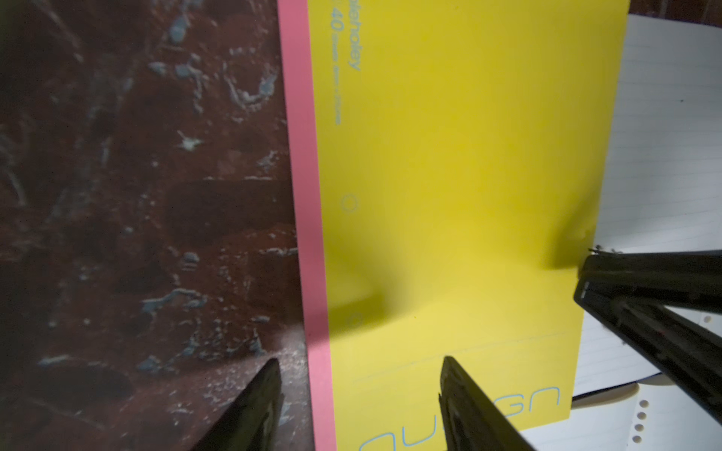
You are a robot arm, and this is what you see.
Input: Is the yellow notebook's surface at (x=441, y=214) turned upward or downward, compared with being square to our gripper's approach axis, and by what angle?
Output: 16 deg up
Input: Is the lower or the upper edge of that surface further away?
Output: Lower
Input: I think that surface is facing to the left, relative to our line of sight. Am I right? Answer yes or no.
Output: No
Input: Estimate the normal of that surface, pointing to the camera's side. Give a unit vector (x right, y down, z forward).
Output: (0.23, 0.19, -0.95)
